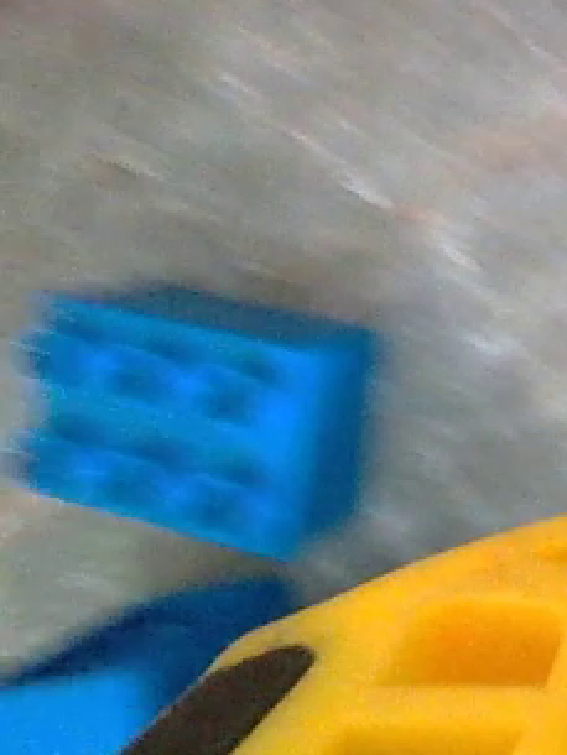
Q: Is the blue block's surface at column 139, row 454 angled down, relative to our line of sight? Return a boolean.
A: true
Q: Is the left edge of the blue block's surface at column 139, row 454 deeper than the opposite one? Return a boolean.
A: true
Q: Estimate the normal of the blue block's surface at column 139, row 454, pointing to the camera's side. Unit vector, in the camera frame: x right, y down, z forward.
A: (-0.63, 0.15, -0.76)
